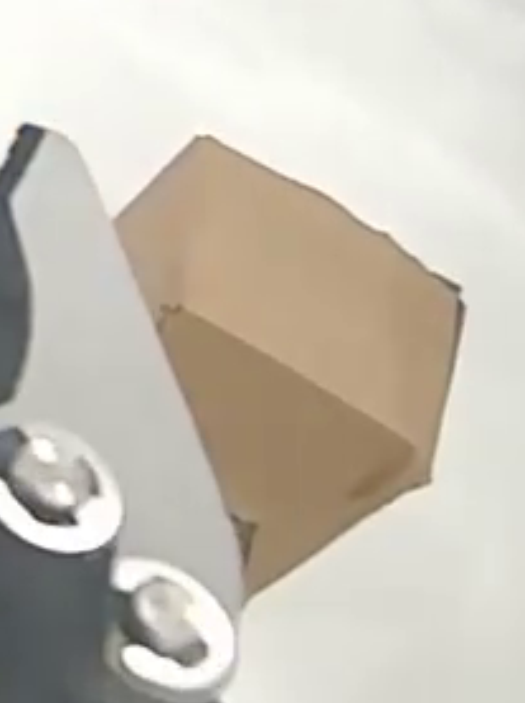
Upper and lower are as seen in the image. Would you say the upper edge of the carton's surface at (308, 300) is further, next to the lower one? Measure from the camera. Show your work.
Normal (right, down, forward): x=0.59, y=-0.55, z=-0.59
Result: Yep

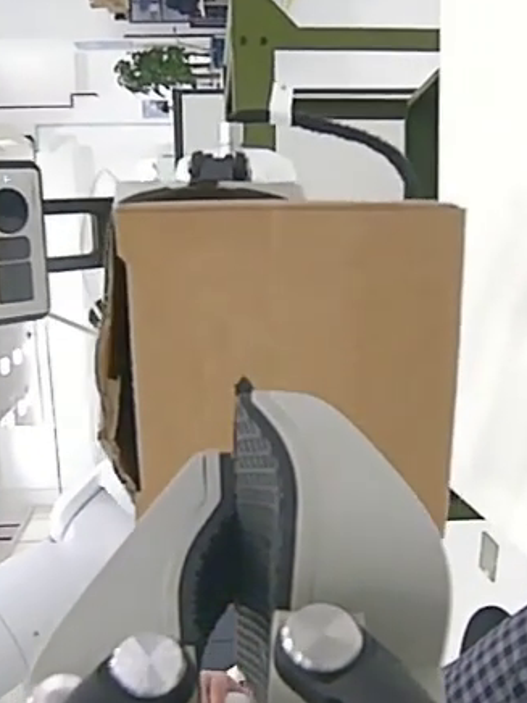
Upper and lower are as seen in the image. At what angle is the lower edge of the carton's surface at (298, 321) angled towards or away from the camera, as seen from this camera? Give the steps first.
Normal (right, down, forward): x=-0.10, y=0.17, z=-0.98
Result: Away by 8 degrees

